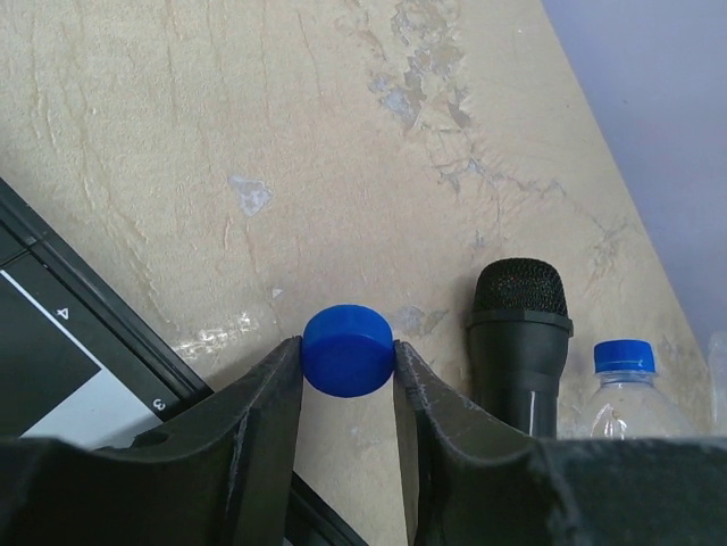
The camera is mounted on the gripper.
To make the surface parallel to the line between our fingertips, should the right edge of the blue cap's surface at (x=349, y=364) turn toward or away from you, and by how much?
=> Turn it 1° toward me.
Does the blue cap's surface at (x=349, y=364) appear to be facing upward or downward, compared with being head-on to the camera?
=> Down.
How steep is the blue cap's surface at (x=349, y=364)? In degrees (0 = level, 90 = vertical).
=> 56°.
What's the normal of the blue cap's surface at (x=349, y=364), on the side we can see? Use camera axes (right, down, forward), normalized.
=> x=0.01, y=0.51, z=-0.86
